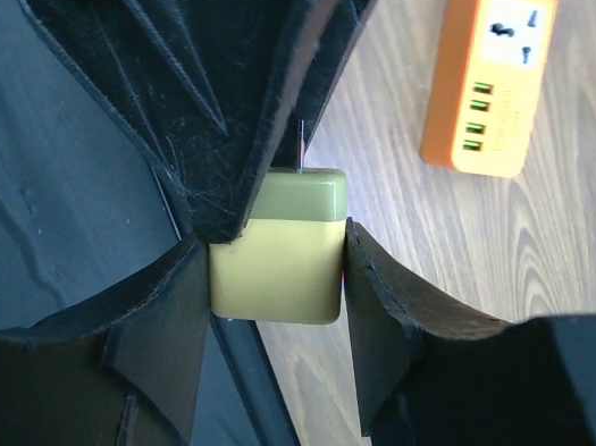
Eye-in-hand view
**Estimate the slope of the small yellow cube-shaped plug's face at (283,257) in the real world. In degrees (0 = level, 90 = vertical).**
23°

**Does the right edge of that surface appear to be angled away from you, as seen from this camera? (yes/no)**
No

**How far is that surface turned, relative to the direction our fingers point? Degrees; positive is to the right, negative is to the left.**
-8

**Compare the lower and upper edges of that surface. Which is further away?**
Lower

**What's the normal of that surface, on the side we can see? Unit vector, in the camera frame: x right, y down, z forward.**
(-0.11, 0.21, -0.97)

